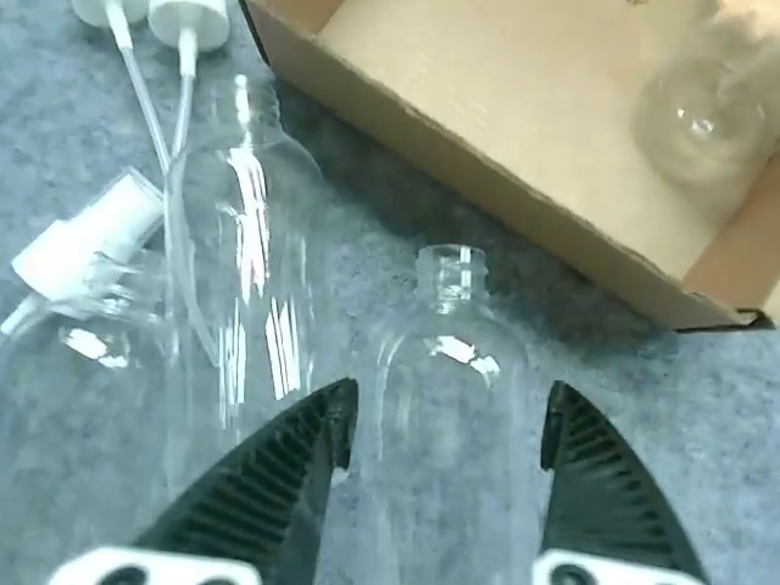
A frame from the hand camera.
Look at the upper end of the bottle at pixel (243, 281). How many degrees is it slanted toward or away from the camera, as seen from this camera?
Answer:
Away by 11 degrees
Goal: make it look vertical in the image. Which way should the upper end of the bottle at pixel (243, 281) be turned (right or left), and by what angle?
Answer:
Turn it left by 4 degrees
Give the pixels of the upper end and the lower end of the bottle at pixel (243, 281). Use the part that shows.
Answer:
(255, 76) and (230, 484)
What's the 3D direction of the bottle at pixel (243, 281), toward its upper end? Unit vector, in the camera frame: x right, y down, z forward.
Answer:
x=0.02, y=-0.99, z=0.16
